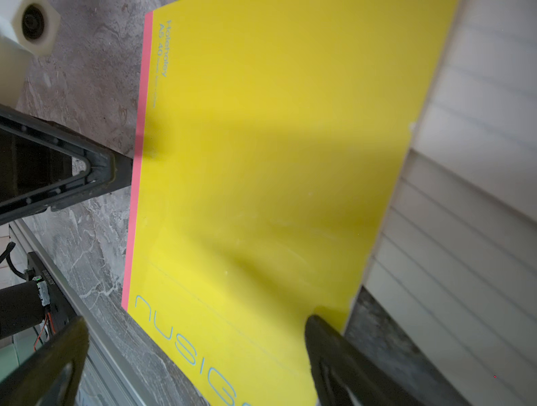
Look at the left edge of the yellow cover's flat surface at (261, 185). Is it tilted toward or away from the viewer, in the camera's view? Away from the viewer
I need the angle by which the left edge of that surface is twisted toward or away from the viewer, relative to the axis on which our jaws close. 40° away from the viewer
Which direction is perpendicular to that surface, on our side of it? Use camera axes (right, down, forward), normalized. x=-0.41, y=0.11, z=-0.91
